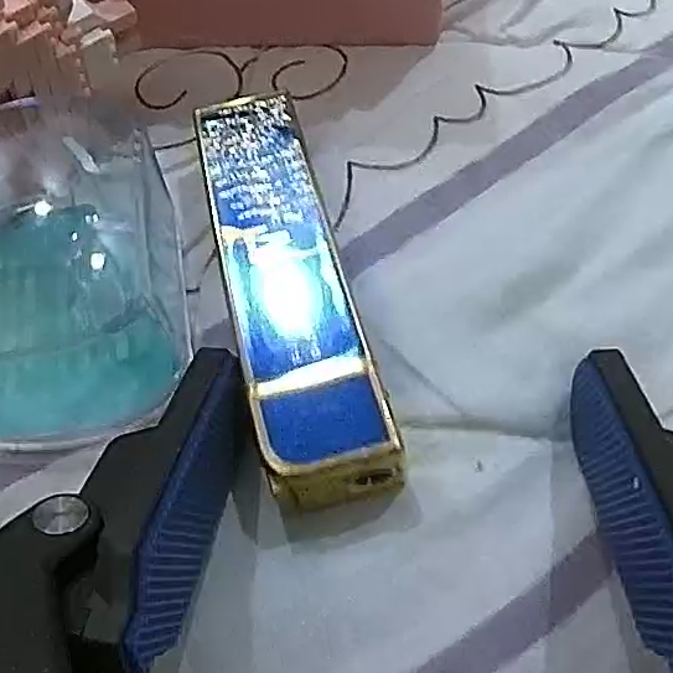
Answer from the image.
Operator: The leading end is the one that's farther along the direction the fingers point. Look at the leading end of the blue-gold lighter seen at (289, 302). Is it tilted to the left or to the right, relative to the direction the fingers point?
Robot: Left
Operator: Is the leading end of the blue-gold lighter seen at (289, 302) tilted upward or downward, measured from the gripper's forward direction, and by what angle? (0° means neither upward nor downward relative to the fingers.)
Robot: Up by 28 deg
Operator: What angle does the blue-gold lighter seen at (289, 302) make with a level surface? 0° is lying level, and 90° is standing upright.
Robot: 6 deg
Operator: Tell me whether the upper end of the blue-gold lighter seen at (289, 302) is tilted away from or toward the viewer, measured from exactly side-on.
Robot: Away
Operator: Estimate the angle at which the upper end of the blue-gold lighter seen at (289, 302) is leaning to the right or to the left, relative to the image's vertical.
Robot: Left by 14 deg
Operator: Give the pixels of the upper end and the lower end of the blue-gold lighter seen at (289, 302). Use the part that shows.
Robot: (242, 98) and (344, 503)
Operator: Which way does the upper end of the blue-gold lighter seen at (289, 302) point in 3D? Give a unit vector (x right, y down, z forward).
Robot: [-0.23, -0.79, 0.57]
